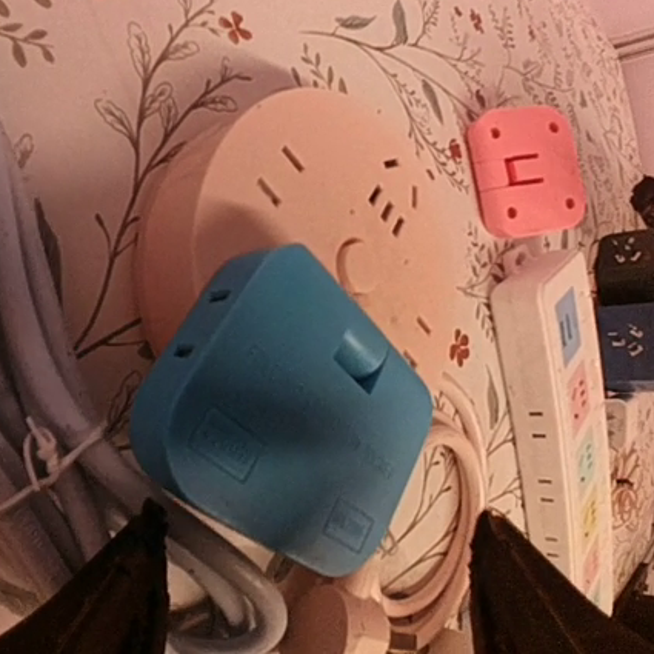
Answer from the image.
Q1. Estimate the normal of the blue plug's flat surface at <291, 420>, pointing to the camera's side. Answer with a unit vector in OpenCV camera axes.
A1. [0.65, -0.03, -0.76]

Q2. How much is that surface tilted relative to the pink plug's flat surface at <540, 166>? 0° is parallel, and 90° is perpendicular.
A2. 34°

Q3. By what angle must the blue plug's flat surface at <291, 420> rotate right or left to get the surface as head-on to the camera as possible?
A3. Turn it 37° left

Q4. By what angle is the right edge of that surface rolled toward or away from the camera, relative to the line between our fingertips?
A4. 40° away

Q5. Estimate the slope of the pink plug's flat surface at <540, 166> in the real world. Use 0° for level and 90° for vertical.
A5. 38°

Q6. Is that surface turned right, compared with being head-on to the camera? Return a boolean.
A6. True

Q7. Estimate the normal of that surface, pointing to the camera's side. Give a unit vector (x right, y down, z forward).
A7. [0.16, 0.20, -0.97]

